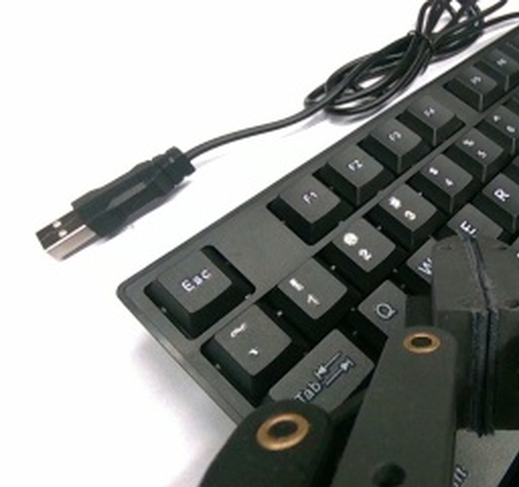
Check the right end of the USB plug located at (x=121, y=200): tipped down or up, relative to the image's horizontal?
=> Up.
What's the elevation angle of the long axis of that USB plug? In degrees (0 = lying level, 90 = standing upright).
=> 6°.
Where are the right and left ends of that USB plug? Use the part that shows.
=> (x=186, y=157) and (x=47, y=249)
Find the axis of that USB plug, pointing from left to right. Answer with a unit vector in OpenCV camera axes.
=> (0.74, -0.65, 0.17)
